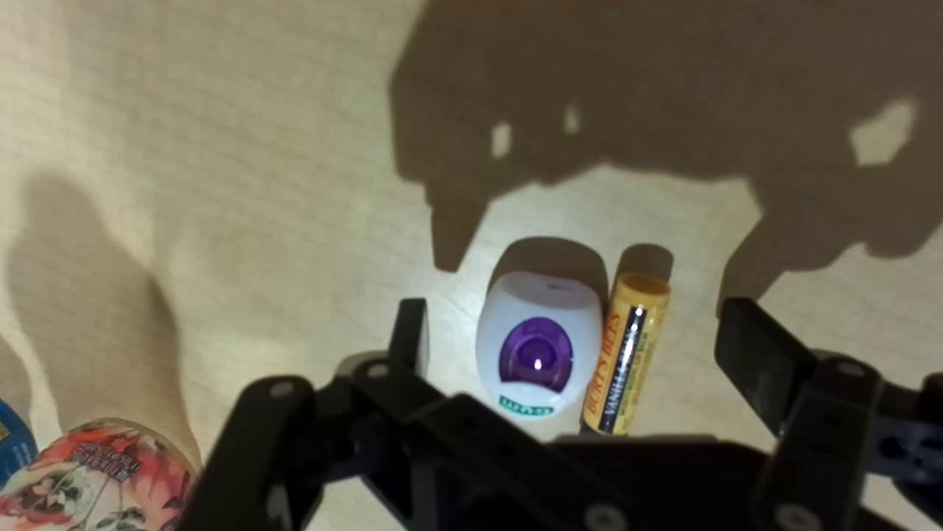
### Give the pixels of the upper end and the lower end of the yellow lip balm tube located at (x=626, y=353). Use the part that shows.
(x=644, y=270) and (x=606, y=439)

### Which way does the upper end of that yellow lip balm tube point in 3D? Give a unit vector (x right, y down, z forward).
x=0.07, y=-0.91, z=-0.41

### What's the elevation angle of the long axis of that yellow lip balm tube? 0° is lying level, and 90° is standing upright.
1°

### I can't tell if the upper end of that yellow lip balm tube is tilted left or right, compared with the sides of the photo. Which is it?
right

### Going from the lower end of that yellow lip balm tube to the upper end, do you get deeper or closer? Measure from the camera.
closer

